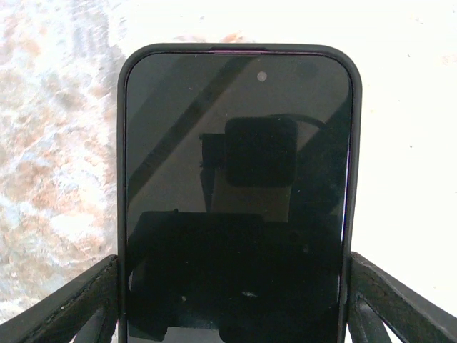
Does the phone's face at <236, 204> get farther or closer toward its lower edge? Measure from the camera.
Farther
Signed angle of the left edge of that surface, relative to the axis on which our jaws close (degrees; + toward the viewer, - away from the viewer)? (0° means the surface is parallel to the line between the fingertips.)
-2
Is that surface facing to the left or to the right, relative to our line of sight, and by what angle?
1° left
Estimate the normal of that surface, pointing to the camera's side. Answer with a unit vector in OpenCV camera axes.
(-0.05, 0.08, -1.00)
